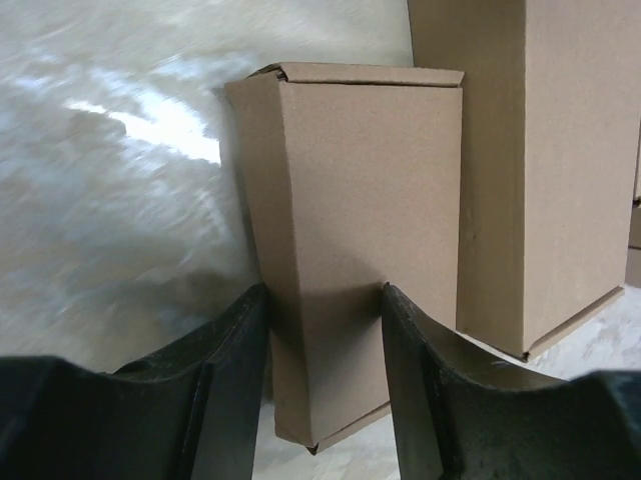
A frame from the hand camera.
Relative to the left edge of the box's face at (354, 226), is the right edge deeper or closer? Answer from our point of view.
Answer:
deeper
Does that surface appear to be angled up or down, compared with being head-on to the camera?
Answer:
down
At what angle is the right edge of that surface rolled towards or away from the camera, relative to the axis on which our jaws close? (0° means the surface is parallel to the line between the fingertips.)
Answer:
35° away
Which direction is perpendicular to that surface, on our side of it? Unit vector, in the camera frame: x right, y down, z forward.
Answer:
[0.55, 0.18, -0.81]
